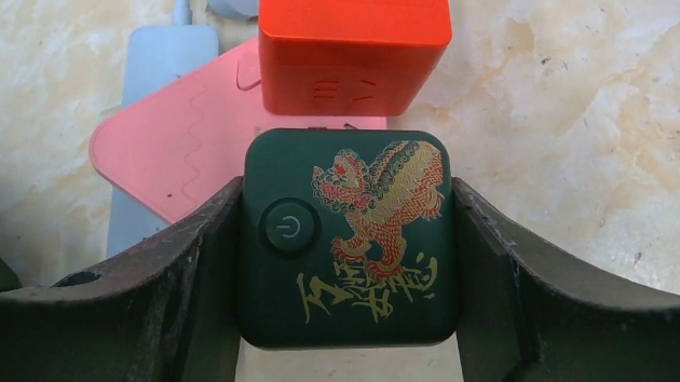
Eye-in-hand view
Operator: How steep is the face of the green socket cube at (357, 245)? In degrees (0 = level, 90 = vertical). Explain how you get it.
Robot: Normal (right, down, forward): x=0.03, y=-0.20, z=-0.98
Up: x=-0.28, y=-0.21, z=-0.94
Result: 18 deg.
